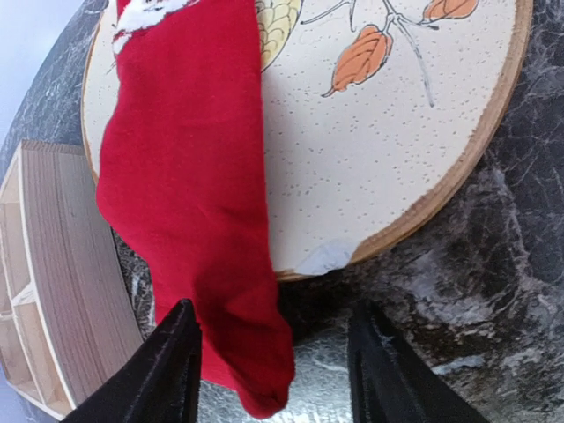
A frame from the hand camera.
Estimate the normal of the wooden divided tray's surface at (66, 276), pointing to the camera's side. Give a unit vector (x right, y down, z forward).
(0.83, -0.36, -0.42)
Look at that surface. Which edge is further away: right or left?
the right edge
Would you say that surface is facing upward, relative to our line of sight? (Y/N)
Y
